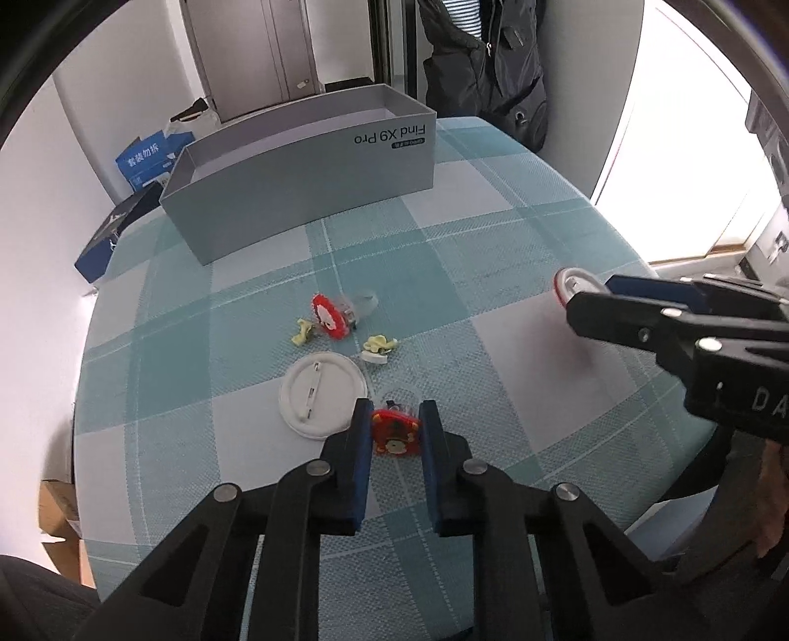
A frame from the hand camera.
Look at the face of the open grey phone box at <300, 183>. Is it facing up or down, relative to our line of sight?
Down.
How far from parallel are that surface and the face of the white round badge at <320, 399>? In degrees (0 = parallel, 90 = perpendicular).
90 deg.
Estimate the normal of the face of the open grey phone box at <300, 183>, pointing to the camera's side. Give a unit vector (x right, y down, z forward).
(0.37, 0.79, -0.50)
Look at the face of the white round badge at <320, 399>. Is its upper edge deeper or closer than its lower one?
Deeper.
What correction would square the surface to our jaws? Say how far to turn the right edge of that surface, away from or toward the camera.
Turn it away from the camera by 3 deg.
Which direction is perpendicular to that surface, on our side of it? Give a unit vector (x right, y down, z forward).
(-0.04, -0.53, -0.85)
